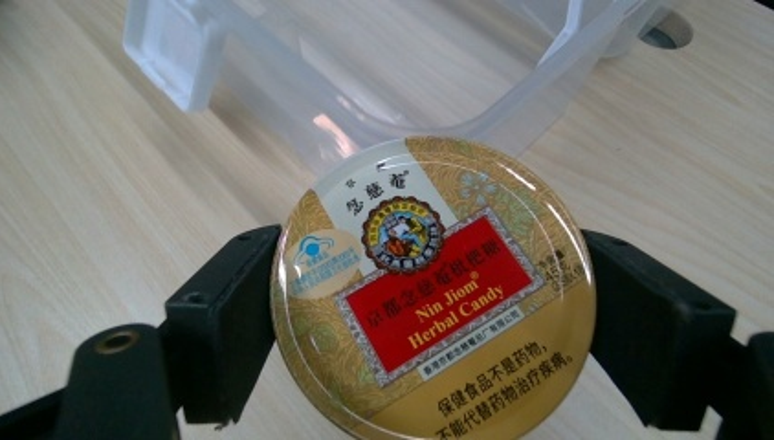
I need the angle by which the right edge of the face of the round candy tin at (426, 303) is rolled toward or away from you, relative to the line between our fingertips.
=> 3° toward
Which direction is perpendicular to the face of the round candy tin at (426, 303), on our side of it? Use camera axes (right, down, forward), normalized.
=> (-0.04, -0.33, -0.94)
